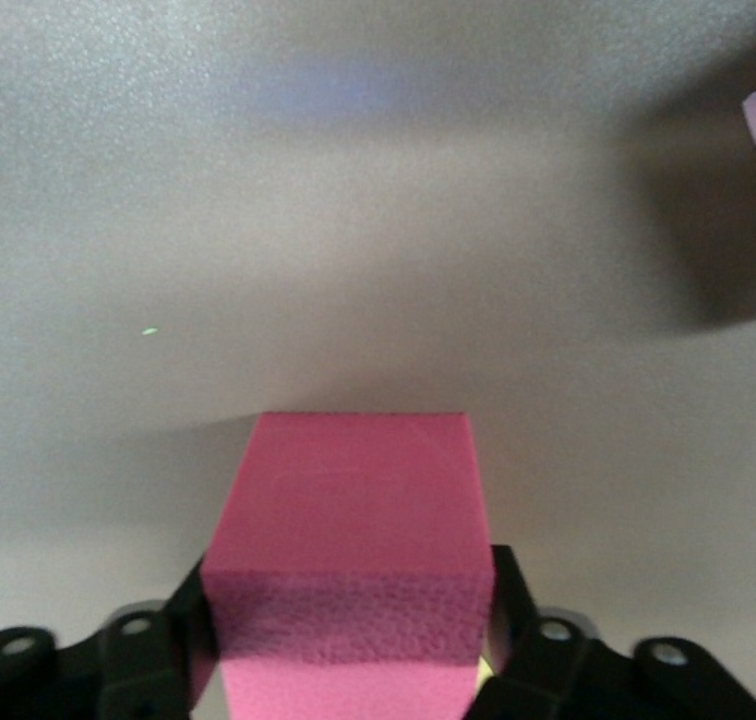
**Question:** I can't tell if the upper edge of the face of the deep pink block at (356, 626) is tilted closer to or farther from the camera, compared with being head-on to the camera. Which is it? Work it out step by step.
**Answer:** Normal (right, down, forward): x=-0.01, y=0.44, z=-0.90
Result: closer

